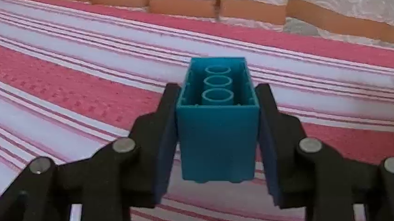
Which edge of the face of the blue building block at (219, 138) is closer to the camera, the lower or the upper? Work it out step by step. Normal (right, down, forward): (-0.07, 0.53, -0.84)
Result: upper
